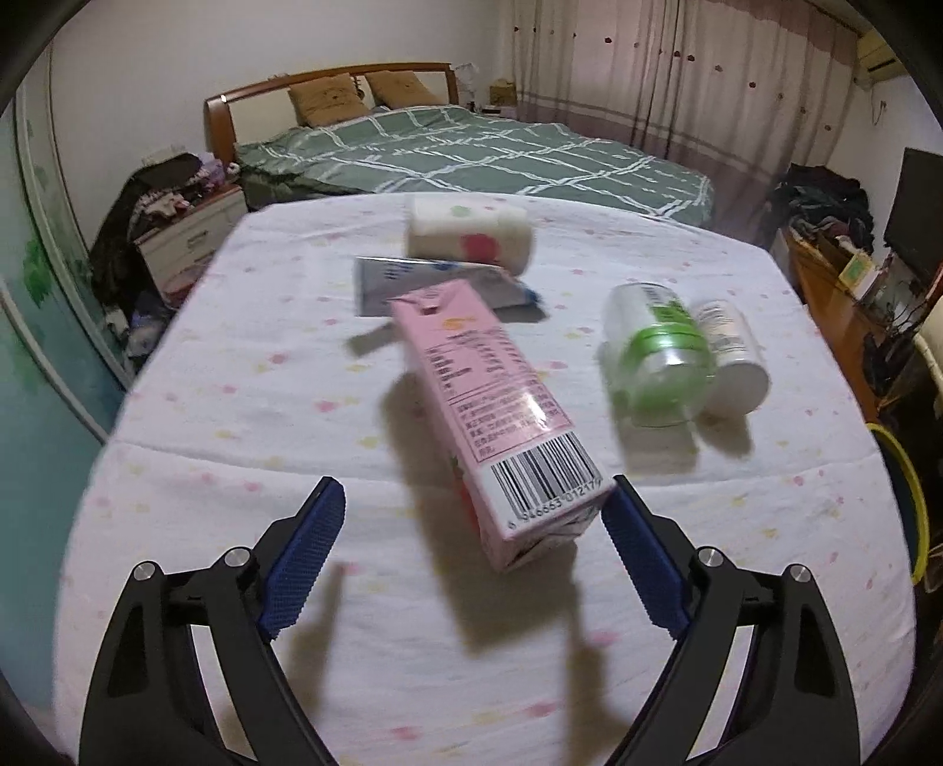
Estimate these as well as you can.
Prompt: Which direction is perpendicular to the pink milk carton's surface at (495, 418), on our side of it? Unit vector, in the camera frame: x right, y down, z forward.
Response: (-0.05, -0.62, -0.78)

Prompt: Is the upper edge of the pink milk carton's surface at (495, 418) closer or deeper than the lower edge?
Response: Deeper.

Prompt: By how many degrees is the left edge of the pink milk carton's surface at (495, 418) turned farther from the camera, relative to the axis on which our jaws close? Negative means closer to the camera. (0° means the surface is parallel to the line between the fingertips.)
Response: 4

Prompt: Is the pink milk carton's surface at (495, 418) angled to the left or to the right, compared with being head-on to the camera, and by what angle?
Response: 0 degrees.

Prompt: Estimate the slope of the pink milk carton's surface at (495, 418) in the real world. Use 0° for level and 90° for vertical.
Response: 6 degrees.

